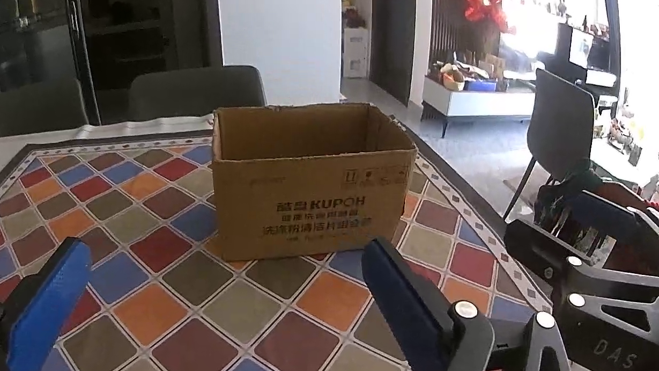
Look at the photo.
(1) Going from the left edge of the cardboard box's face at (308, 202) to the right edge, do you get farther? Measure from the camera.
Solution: Yes
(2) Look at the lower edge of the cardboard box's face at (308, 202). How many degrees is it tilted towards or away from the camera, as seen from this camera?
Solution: 38 degrees away
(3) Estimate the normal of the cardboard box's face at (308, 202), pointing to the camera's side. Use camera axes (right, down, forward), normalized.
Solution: [0.25, 0.56, -0.79]
